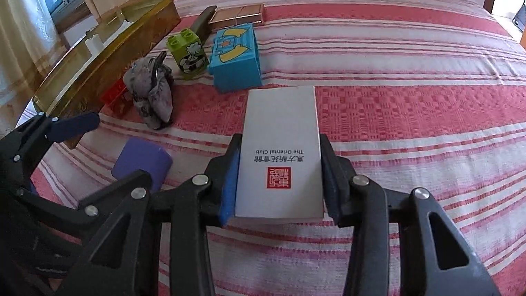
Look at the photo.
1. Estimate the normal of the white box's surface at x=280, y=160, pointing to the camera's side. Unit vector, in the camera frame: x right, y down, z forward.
(-0.15, -0.41, -0.90)
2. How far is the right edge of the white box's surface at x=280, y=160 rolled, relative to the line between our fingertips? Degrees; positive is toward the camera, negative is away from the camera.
6
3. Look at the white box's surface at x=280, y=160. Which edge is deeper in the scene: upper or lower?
the upper edge
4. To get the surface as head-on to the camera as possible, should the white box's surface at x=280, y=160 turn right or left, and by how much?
turn it right by 5°
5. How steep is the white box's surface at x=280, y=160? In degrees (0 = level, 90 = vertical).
5°
